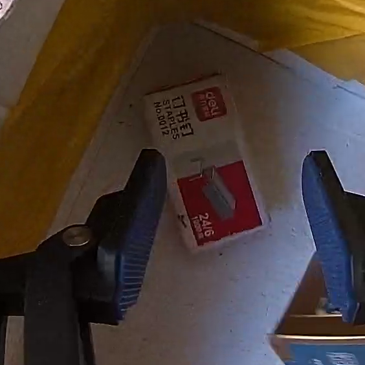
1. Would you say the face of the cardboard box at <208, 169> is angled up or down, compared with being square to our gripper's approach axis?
up
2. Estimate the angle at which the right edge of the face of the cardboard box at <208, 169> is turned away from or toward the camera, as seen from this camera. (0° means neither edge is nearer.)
away from the camera by 6°
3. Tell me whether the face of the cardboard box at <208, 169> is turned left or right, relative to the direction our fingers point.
right
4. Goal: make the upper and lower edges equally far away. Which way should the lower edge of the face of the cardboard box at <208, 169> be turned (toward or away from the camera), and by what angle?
turn it toward the camera by 1°
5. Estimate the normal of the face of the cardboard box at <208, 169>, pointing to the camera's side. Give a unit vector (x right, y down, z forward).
x=0.03, y=0.05, z=-1.00
